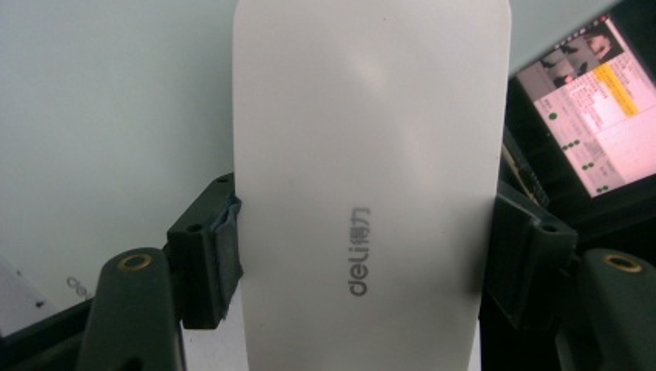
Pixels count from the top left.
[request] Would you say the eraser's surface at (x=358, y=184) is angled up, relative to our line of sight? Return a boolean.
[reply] False
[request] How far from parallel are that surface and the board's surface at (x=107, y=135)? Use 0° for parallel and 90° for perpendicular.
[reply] 5 degrees.
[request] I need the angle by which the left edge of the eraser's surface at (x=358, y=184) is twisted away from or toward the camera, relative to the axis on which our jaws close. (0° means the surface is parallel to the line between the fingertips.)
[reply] 3 degrees away from the camera.
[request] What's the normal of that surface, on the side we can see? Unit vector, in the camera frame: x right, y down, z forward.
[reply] (-0.05, 0.19, -0.98)
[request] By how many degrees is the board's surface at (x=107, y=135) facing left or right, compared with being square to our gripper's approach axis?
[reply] 3 degrees left.
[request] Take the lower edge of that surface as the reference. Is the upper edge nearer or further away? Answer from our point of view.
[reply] Nearer.
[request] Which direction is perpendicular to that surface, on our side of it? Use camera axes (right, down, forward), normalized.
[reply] (-0.04, 0.27, -0.96)
